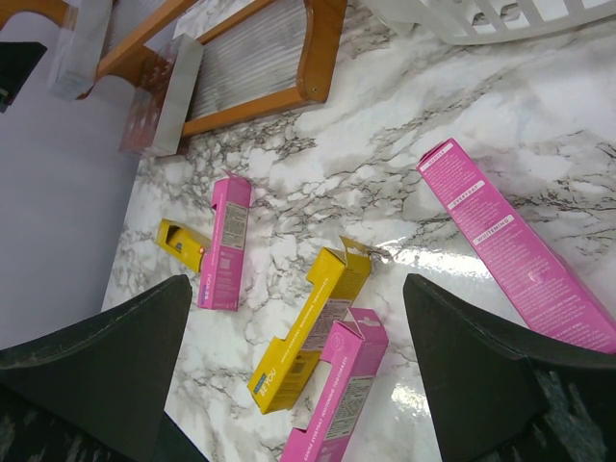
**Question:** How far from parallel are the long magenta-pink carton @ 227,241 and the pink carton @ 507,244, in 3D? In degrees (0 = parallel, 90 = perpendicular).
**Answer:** 34°

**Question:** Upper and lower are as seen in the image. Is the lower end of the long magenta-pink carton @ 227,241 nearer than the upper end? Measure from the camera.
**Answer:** yes

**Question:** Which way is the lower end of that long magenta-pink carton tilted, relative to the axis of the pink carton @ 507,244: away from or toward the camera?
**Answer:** away

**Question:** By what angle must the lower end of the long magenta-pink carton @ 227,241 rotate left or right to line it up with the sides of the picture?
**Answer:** turn it 8° right

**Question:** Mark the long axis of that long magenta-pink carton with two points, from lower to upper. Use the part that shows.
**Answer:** 217,309 and 236,174

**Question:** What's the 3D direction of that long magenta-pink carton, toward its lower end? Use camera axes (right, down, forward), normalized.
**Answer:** [-0.09, 0.97, -0.21]

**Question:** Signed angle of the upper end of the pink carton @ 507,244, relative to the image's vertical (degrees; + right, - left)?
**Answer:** -39

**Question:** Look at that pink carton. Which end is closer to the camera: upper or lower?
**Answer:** lower

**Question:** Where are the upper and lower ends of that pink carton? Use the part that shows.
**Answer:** 431,149 and 598,359

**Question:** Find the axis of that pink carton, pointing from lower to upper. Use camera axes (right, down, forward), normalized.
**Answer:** [-0.33, -0.76, 0.57]

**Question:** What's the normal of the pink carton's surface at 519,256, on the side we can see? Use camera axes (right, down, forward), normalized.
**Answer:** [-0.67, -0.23, -0.70]

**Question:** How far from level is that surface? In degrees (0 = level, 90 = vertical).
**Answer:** 2°

